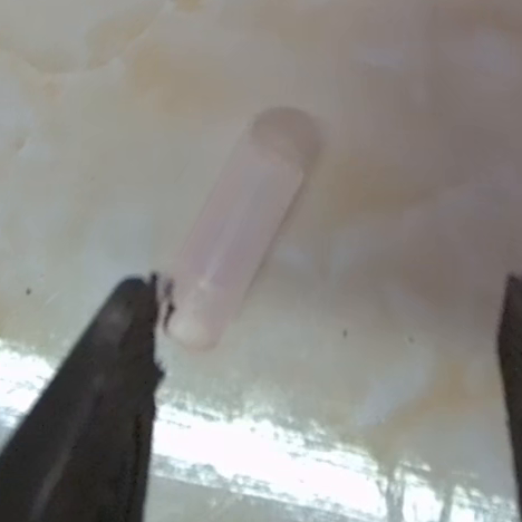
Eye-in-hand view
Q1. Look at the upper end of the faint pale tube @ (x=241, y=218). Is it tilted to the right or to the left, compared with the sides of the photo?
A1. right

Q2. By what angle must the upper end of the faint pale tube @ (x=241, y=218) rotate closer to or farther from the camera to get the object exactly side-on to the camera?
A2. turn it farther from the camera by 16 degrees

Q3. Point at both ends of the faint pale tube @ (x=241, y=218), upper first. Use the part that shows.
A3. (x=294, y=106) and (x=182, y=344)

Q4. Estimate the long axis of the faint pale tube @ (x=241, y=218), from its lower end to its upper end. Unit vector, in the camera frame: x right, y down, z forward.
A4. [0.45, -0.84, -0.30]

